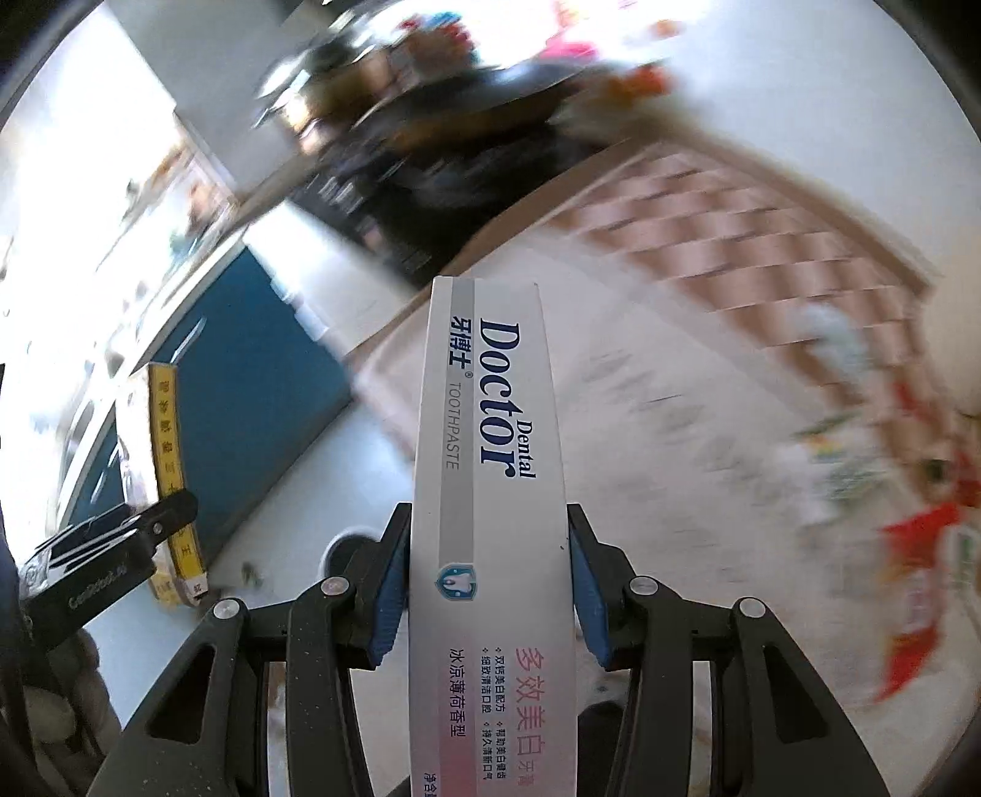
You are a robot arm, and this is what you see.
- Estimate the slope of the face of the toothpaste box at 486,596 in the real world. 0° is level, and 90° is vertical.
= 25 deg
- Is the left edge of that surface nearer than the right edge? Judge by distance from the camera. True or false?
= True
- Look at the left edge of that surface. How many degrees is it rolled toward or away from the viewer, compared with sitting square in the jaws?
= Toward the viewer by 11 deg
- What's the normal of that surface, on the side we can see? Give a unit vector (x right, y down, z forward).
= (0.20, -0.57, -0.80)
